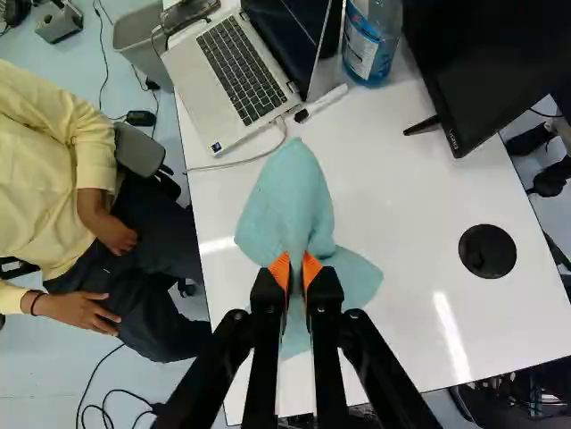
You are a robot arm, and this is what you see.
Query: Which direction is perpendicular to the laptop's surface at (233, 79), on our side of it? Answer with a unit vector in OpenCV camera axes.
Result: x=-0.18, y=-0.19, z=-0.96
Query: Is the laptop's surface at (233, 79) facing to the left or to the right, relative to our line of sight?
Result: To the left.
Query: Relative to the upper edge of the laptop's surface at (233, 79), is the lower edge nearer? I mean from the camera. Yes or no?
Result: Yes.
